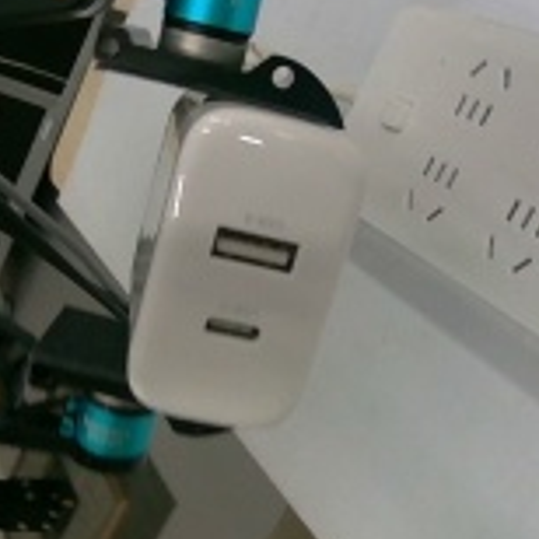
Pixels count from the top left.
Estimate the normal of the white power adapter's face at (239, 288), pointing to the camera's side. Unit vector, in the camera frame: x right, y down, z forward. [0.08, 0.33, -0.94]
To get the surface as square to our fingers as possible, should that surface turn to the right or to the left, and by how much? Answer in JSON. {"turn": "left", "degrees": 1}
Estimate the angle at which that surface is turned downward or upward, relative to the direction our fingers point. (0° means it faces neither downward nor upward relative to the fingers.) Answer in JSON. {"direction": "none", "degrees": 0}
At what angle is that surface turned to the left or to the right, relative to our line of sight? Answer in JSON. {"direction": "right", "degrees": 3}
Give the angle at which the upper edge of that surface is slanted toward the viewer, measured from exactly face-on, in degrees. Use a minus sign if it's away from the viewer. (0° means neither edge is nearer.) 21
